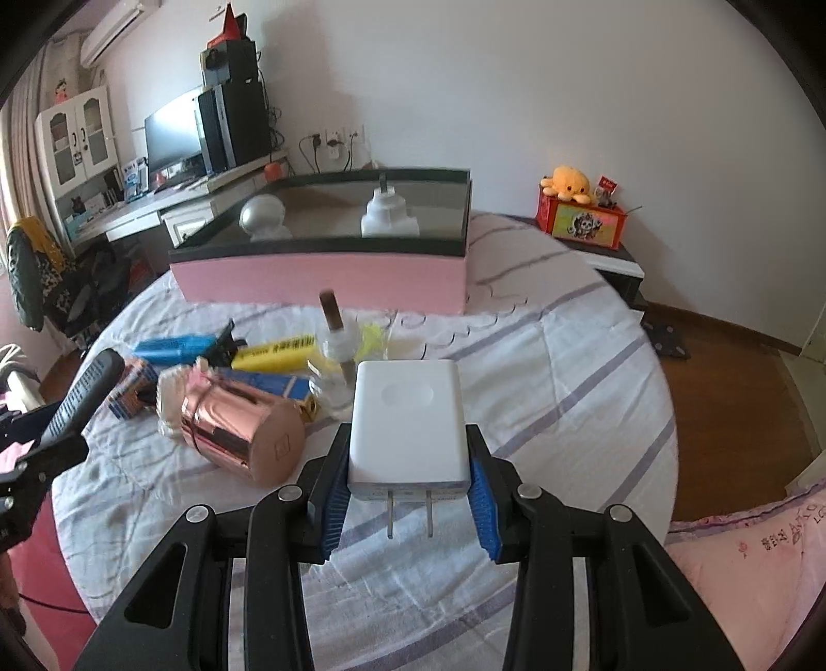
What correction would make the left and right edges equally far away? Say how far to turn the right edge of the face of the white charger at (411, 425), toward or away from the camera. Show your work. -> Normal (right, down, forward): [-0.02, -0.69, -0.72]
Result: Turn it away from the camera by 2°.
